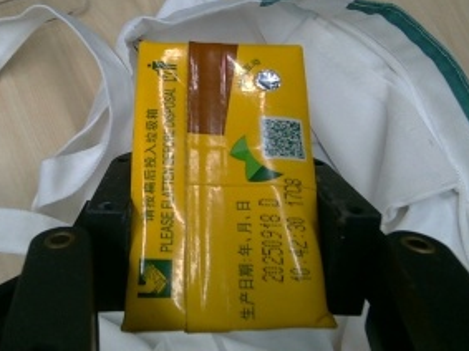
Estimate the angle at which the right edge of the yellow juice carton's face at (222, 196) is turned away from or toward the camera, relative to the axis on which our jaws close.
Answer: 2 degrees toward the camera.
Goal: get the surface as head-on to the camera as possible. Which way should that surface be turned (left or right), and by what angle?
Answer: Turn it 5 degrees left.
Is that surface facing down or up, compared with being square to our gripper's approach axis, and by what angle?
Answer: 32 degrees up.
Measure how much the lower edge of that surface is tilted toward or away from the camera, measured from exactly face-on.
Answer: 8 degrees toward the camera.
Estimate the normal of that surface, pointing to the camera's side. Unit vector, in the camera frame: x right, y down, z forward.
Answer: x=0.11, y=-0.19, z=-0.98
